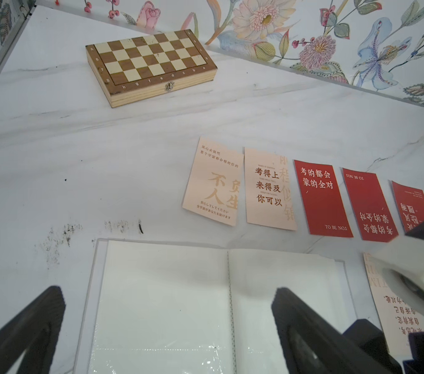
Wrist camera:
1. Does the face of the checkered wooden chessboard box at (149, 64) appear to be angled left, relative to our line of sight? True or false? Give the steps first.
Normal (right, down, forward): (0.37, -0.38, -0.85)
Result: false
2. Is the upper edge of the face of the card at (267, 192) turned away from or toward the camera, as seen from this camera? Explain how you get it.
Normal (right, down, forward): (0.36, -0.39, -0.85)
Result: away
